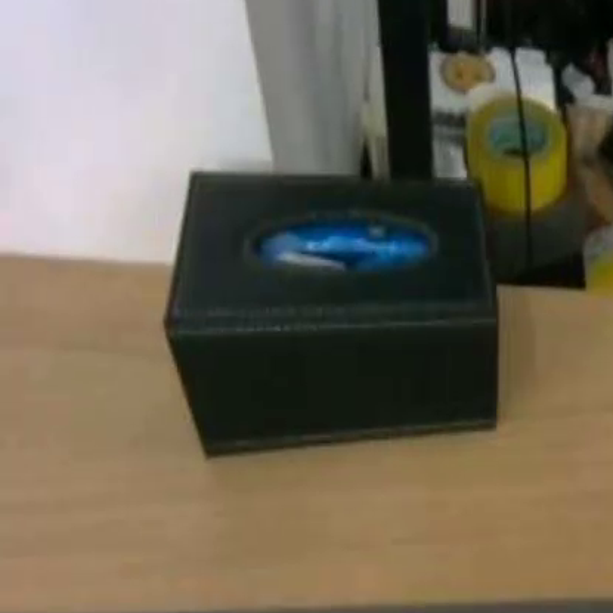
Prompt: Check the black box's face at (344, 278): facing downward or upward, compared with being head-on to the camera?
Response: Up

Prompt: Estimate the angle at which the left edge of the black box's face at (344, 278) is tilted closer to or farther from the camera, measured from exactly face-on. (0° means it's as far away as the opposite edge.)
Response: 8 degrees farther

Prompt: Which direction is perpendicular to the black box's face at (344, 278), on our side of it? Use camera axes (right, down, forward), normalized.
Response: [-0.13, -0.74, -0.66]

